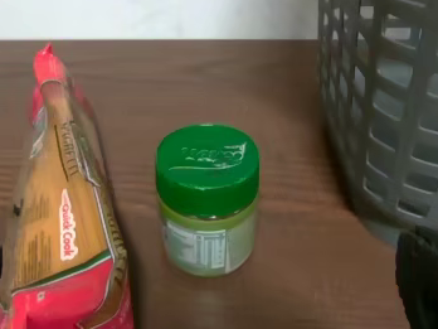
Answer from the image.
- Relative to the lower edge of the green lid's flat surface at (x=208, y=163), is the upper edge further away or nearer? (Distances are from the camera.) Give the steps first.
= Normal (right, down, forward): [0.04, -0.70, -0.72]
Result: further away
